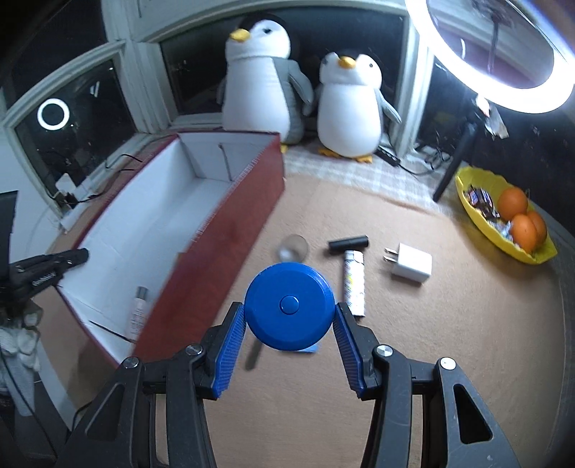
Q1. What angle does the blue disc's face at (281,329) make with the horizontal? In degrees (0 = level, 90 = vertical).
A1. 15°

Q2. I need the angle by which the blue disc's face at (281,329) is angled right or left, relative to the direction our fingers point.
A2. left by 5°

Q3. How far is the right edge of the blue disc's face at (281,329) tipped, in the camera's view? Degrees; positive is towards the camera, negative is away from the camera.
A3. 6

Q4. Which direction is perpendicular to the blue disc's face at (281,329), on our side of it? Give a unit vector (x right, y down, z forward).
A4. x=-0.07, y=-0.39, z=-0.92

